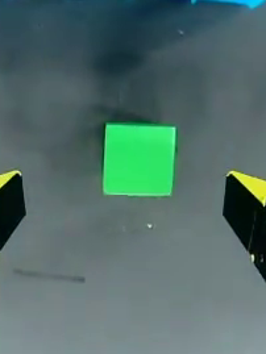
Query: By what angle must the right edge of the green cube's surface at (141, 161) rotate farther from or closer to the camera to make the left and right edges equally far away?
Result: Turn it 8 degrees closer to the camera
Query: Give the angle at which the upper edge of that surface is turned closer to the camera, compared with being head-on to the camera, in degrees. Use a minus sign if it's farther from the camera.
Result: 9
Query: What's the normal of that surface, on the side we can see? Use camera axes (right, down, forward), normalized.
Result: x=0.10, y=0.22, z=-0.97
